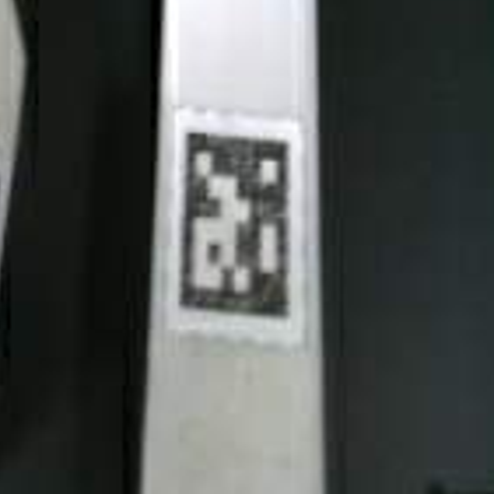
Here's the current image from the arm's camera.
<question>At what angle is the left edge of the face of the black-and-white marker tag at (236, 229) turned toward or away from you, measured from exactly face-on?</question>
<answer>toward by 9 degrees</answer>
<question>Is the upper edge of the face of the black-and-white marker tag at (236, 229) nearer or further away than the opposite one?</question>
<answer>further away</answer>
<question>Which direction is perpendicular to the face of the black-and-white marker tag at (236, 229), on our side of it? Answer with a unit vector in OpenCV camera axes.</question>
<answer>(0.16, -0.34, -0.93)</answer>
